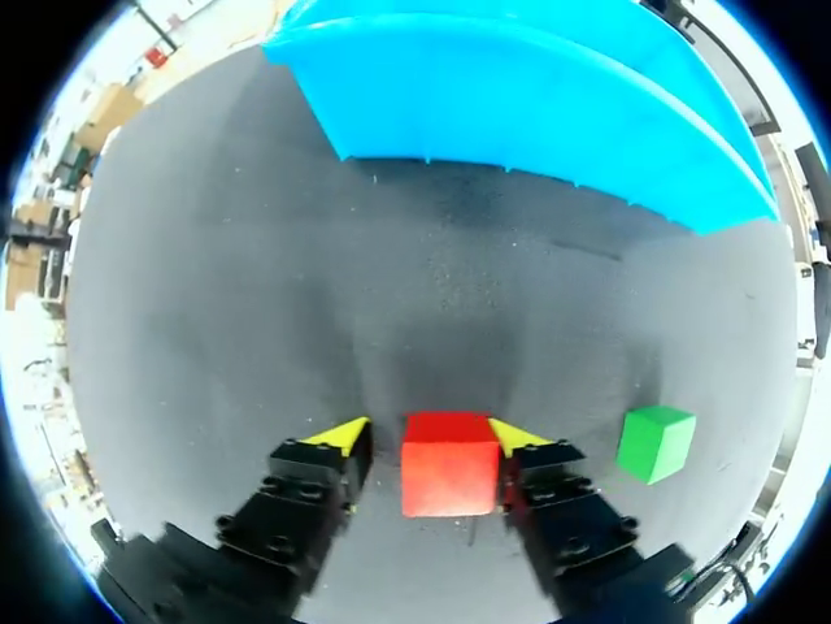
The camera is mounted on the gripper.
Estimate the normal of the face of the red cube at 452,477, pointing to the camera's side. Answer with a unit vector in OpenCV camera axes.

[-0.03, -0.11, -0.99]

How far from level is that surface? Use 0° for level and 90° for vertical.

5°

